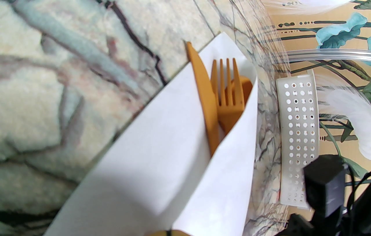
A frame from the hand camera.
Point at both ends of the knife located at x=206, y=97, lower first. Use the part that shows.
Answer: x=217, y=154 and x=192, y=41
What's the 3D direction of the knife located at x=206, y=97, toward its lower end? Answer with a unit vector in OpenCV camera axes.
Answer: (0.22, 0.97, 0.13)
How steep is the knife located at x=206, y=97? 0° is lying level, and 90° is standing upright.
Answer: 1 degree
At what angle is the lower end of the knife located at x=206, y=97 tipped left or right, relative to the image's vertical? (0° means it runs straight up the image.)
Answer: 13 degrees right
